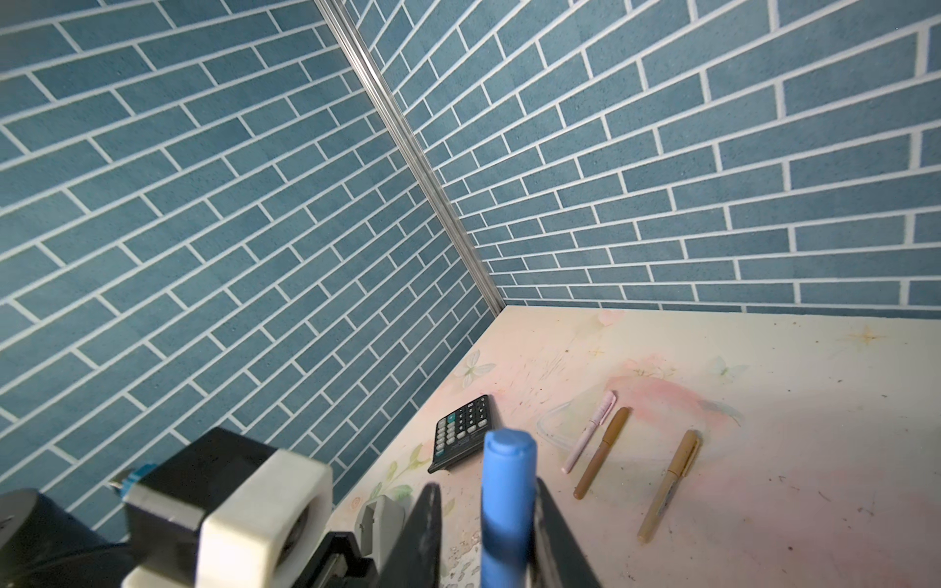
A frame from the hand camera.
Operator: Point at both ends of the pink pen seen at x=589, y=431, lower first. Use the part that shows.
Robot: x=563, y=472 and x=614, y=392
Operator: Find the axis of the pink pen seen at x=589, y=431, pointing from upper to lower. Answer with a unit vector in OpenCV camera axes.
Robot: [-0.67, 0.63, -0.40]
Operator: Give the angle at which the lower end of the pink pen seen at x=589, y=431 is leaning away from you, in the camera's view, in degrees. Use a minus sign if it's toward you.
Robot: -21
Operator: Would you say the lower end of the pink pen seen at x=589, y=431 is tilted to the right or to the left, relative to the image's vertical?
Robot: To the left
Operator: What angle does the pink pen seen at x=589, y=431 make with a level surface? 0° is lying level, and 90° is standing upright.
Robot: 1 degree
